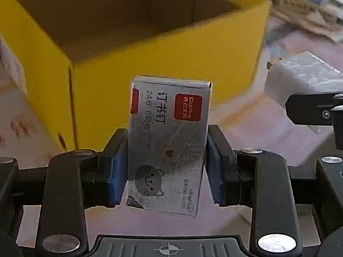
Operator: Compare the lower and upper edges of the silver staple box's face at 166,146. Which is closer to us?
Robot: the upper edge
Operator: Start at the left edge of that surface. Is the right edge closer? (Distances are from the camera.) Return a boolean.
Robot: true
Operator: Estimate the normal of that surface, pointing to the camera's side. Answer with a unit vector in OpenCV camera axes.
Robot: (-0.14, 0.26, -0.96)
